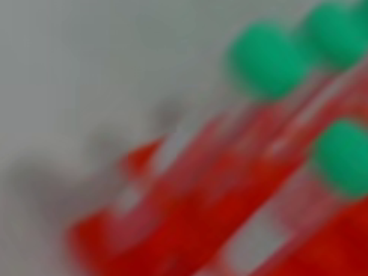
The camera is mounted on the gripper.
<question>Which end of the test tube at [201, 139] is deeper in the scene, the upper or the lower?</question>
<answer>Lower</answer>
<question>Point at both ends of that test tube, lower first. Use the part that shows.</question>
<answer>[109, 241] and [292, 38]</answer>
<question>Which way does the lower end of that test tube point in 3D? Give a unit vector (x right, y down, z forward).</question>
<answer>[-0.47, 0.54, 0.70]</answer>
